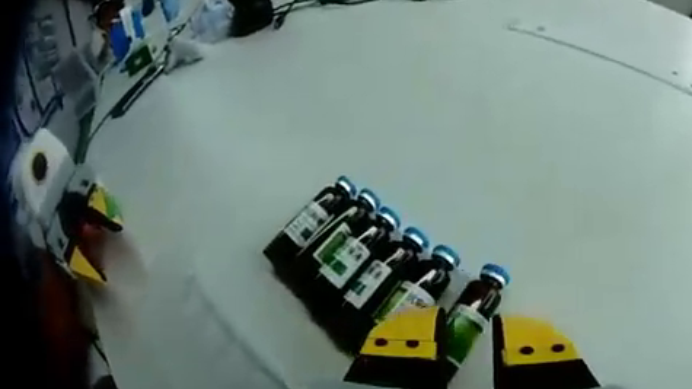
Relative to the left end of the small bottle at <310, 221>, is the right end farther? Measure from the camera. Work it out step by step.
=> Ends: right <351, 183>; left <270, 261>
Axis, left to right (right, down, forward): [0.71, -0.64, 0.30]
Result: yes
